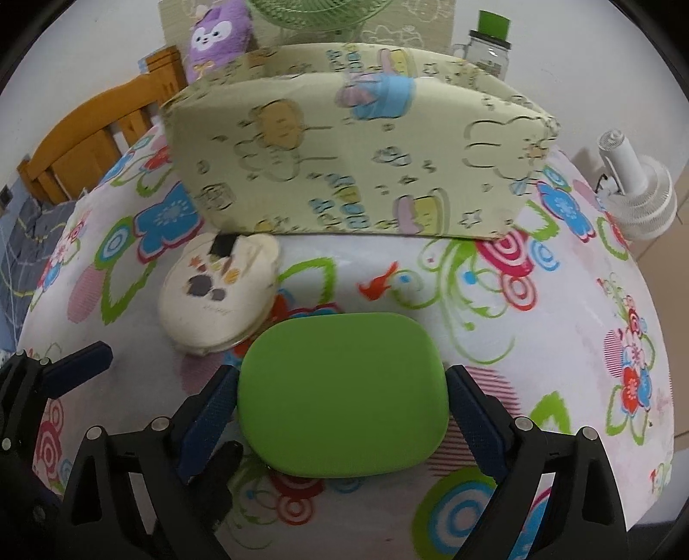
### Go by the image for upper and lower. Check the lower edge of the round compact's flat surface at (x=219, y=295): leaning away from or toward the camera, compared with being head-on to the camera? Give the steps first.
Normal (right, down, forward): (-0.01, -0.55, -0.83)
Result: Toward

